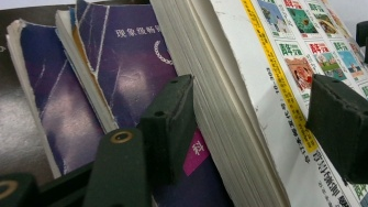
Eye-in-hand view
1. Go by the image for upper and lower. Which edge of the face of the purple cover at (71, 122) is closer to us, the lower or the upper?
lower
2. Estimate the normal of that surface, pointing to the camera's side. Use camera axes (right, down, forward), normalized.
(0.35, -0.31, -0.88)
